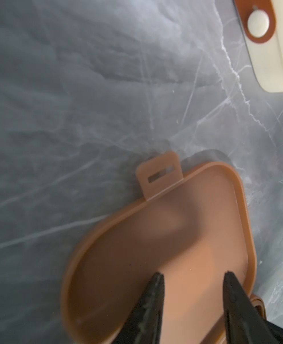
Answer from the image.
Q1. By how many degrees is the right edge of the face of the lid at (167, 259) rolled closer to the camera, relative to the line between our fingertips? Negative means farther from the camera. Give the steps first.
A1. Normal (right, down, forward): x=0.43, y=0.17, z=-0.89
Line between the fingertips: x=0.96, y=-0.01, z=-0.28
Result: -41

